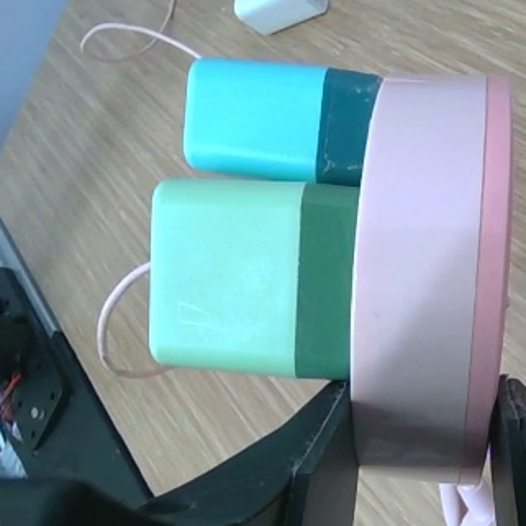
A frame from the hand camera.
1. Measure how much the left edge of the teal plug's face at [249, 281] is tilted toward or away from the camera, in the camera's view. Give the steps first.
Normal (right, down, forward): x=-0.44, y=-0.04, z=-0.89
Result: Away from the camera by 27 degrees.
